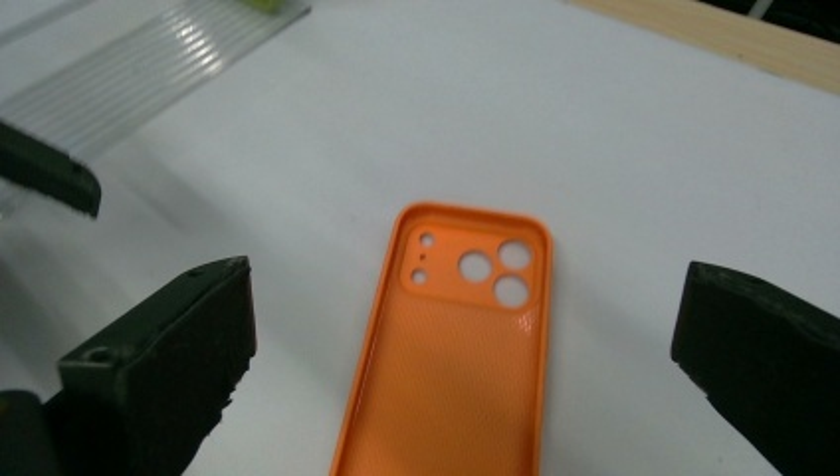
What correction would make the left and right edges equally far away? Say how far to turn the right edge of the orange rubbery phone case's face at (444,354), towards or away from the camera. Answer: turn it 1° away from the camera
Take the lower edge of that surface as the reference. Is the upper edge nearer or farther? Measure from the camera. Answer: farther
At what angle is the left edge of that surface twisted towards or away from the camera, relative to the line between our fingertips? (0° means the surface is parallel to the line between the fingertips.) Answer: 4° away from the camera
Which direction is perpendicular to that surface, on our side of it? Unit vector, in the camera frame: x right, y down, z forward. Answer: x=-0.06, y=-0.50, z=-0.86
